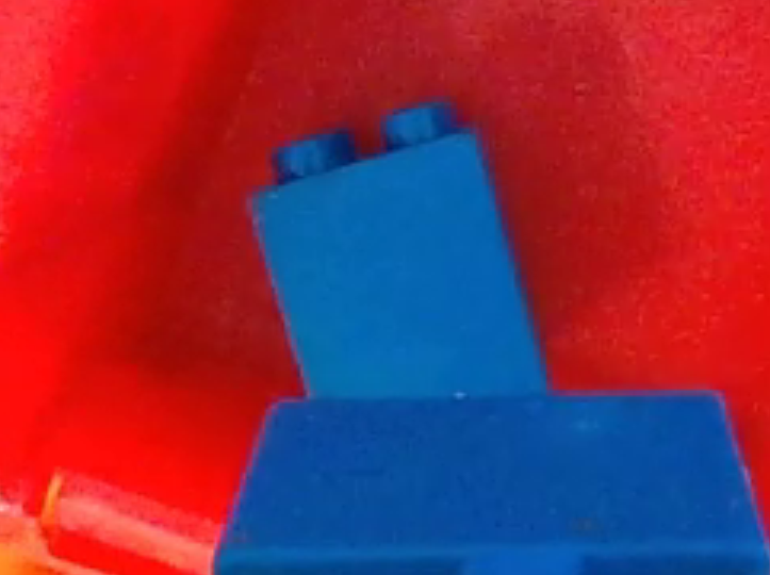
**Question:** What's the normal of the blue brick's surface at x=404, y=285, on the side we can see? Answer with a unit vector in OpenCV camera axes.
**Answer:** (-0.12, 0.16, -0.98)

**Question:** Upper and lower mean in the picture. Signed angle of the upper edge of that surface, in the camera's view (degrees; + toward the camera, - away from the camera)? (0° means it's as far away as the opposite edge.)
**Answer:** 9

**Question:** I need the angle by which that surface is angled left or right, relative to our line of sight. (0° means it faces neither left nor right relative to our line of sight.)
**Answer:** Left by 6 degrees.

